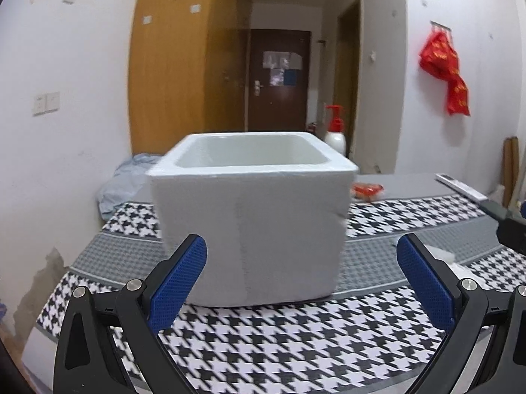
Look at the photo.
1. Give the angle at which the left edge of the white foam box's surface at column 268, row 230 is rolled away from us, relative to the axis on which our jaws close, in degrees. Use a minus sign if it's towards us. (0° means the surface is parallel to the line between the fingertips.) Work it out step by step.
Normal (right, down, forward): x=0.10, y=0.44, z=-0.89
Line between the fingertips: x=0.99, y=0.01, z=-0.15
Result: -14
